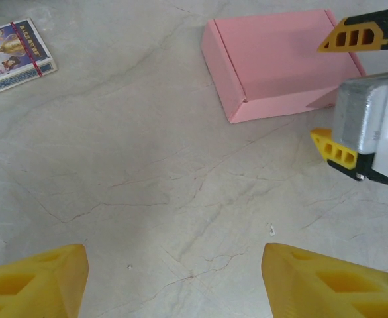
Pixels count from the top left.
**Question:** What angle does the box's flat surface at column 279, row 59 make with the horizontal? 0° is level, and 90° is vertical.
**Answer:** 1 degree

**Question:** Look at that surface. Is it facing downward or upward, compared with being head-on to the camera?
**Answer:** up

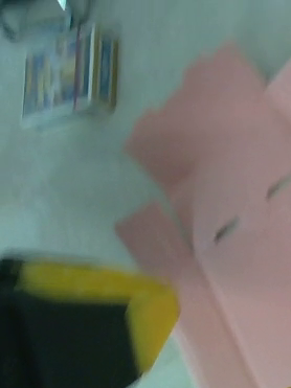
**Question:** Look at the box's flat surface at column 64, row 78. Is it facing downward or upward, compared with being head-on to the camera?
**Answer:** up

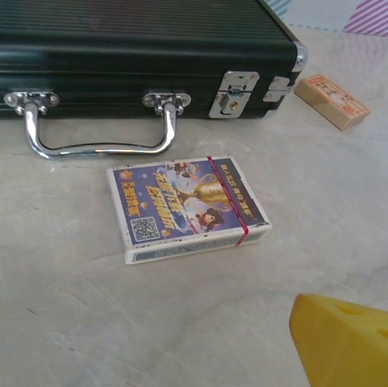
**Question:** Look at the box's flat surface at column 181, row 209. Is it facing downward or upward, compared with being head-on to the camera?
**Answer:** up

